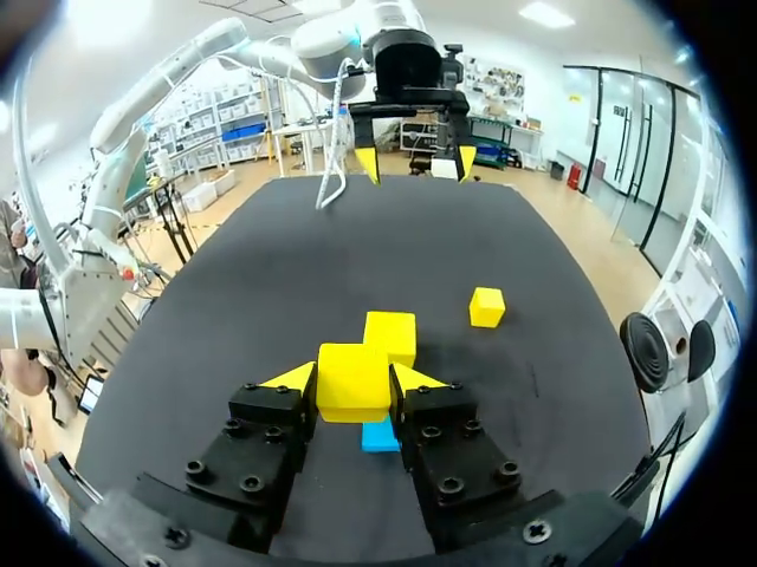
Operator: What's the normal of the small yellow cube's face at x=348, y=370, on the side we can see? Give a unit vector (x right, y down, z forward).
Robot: (0.06, -0.76, -0.64)
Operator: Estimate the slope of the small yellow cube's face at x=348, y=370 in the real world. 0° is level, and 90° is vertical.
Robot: 4 deg
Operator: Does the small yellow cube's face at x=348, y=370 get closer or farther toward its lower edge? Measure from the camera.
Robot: closer
